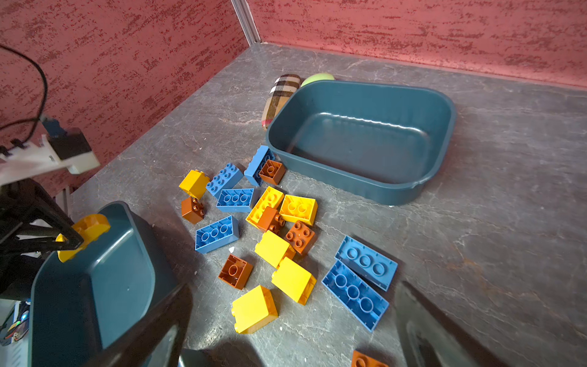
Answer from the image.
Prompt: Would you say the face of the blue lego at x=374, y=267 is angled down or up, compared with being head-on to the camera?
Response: up

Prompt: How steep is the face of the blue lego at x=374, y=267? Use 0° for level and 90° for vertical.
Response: 3°

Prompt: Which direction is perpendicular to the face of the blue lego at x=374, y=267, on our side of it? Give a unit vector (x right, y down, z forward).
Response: [-0.31, -0.56, -0.77]

